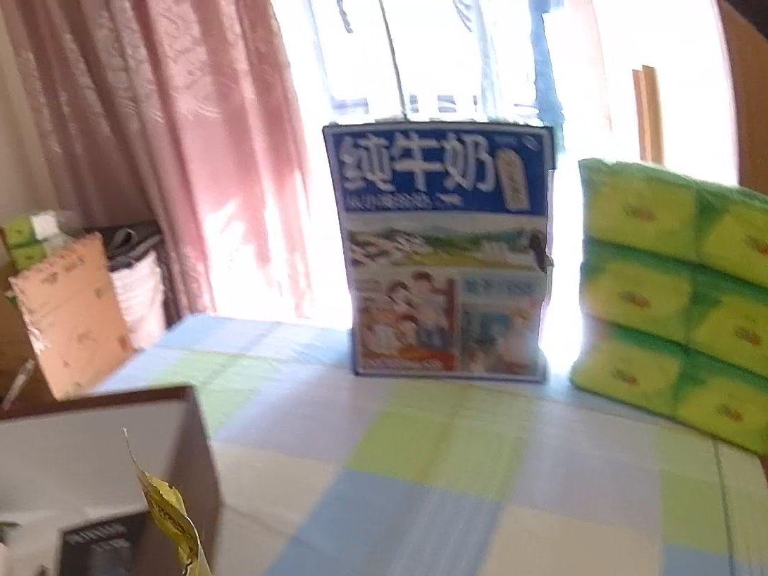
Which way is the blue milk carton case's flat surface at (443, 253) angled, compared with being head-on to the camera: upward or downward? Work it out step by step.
Normal (right, down, forward): [-0.04, 0.35, -0.94]
Result: Down

